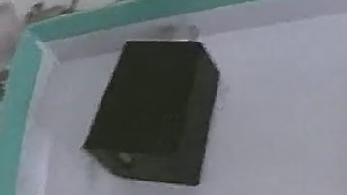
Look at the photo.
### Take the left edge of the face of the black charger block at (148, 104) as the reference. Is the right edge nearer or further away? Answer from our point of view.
nearer

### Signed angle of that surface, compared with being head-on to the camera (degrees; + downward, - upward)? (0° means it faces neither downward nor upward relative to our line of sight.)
-32

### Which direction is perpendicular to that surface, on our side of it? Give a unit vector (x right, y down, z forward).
(-0.38, -0.49, -0.78)

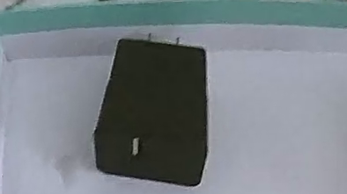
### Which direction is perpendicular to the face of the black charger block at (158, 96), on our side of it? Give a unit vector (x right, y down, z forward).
(0.08, -0.63, -0.78)

